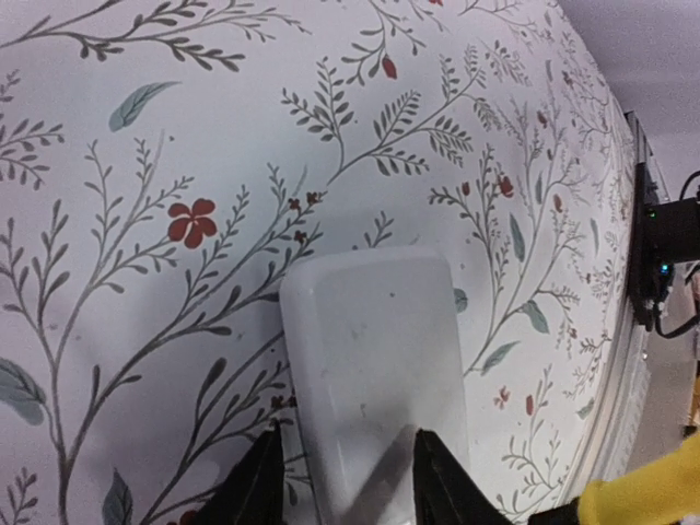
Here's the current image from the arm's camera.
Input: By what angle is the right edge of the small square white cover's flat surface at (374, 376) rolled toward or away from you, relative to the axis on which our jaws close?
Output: Away from me by 32°
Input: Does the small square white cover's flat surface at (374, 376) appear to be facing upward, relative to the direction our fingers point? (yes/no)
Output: Yes
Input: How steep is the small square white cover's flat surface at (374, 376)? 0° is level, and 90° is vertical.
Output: 2°
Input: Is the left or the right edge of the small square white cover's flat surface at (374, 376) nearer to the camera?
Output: The left edge
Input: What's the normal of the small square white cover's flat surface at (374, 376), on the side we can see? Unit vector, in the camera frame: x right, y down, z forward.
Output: [0.53, -0.11, -0.84]
